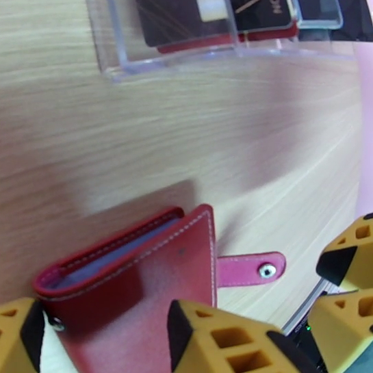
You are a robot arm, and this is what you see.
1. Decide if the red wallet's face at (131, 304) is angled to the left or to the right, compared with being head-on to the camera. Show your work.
Normal (right, down, forward): [0.70, 0.18, -0.69]
Result: Right
